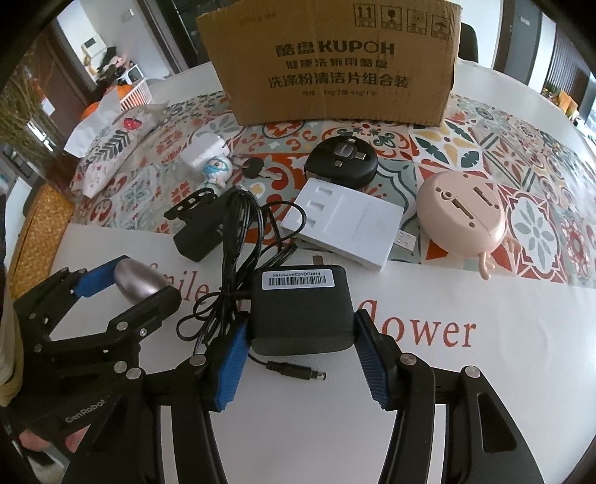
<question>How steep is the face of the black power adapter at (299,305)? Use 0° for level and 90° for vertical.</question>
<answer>13 degrees</answer>
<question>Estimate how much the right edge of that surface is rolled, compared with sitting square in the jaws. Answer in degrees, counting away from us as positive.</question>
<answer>-1</answer>
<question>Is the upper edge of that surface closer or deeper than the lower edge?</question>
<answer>deeper</answer>
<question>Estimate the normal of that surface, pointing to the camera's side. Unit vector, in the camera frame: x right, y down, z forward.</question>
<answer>x=-0.03, y=-0.60, z=-0.80</answer>
